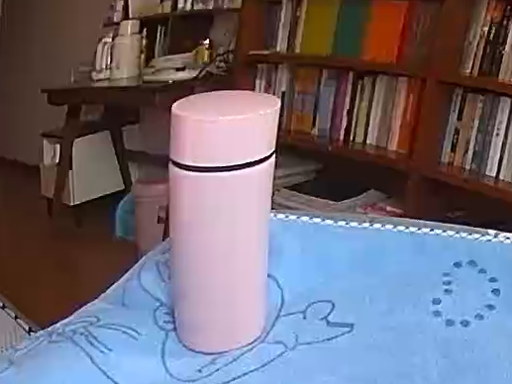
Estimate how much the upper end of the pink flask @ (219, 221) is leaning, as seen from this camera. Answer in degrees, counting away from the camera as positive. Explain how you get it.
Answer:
Ends: upper (228, 90); lower (221, 353)
Axis, lower to upper (right, down, forward): x=0.02, y=-0.92, z=-0.38
Result: -26
